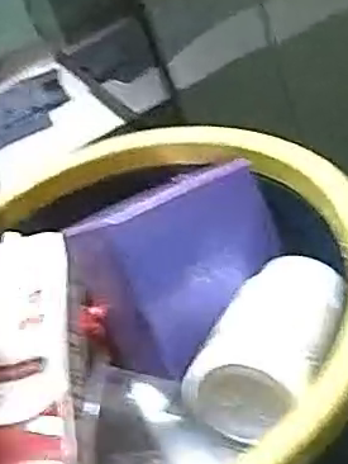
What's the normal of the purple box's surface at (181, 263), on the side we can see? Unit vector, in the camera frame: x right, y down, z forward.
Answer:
x=0.43, y=-0.11, z=-0.90
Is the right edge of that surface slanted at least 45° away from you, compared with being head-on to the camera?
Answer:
no
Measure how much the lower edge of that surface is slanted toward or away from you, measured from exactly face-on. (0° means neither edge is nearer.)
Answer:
toward me by 5°
